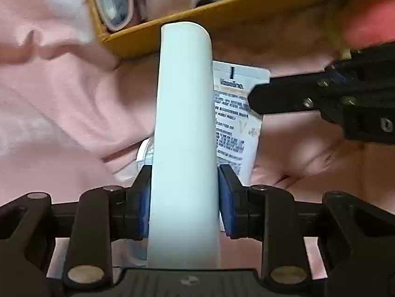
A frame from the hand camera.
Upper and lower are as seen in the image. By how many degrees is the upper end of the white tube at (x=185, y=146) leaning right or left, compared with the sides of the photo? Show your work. Ends: upper (x=187, y=22); lower (x=184, y=269)
Result: 1 deg right
